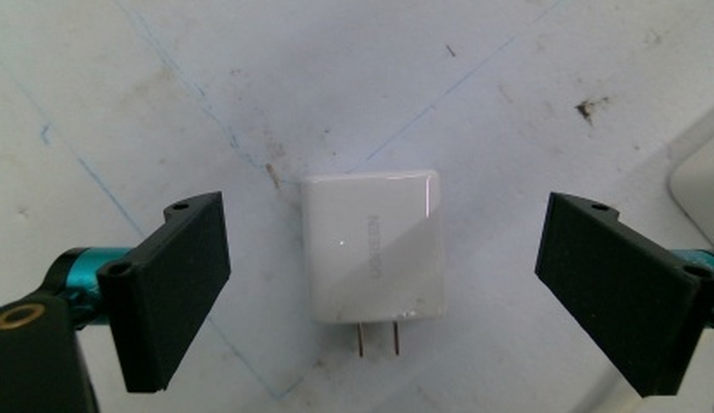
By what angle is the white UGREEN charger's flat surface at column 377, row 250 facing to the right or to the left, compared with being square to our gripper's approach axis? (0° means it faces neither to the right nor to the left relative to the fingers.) 1° to the left
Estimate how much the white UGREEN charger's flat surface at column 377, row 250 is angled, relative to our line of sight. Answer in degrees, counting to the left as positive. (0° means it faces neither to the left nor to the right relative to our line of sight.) -3
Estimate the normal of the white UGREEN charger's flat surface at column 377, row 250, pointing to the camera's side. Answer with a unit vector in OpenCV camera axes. [0.00, -0.02, -1.00]
